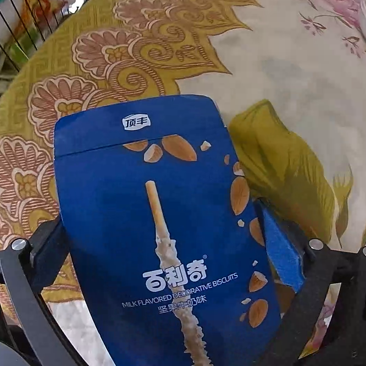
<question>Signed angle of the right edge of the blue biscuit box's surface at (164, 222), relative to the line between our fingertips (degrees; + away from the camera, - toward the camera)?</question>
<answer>3</answer>
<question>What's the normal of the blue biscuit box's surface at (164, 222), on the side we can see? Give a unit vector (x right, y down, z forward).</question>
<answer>x=0.12, y=-0.18, z=-0.97</answer>
